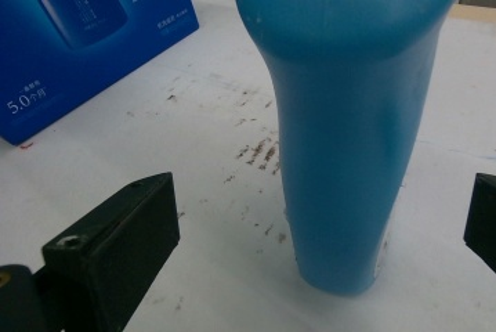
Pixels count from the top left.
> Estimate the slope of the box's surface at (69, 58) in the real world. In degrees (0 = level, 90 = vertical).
88°.
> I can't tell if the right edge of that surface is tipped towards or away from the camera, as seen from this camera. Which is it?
Away from the camera.
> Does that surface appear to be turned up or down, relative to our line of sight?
Down.
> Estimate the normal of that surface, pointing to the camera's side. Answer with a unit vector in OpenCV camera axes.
x=0.77, y=0.38, z=-0.52
